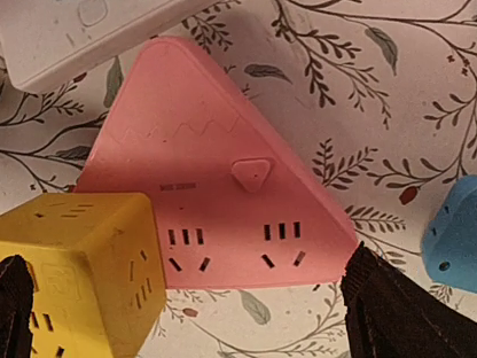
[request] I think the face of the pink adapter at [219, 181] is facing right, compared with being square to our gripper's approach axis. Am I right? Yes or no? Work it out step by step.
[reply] Normal (right, down, forward): (-0.08, 0.27, -0.96)
Fingers: (-0.12, -0.64, 0.76)
Result: no
